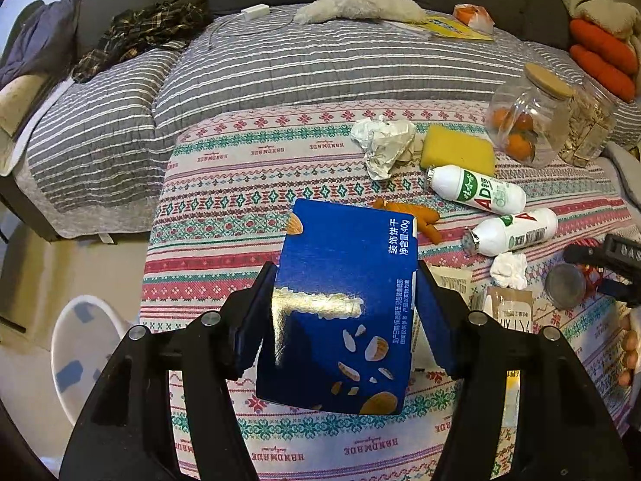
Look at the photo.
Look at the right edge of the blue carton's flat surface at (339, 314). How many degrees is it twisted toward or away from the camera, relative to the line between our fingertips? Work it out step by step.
Normal (right, down, forward): (-0.03, -0.33, -0.94)
Line between the fingertips: (1.00, 0.01, -0.08)
Result: 2° away.

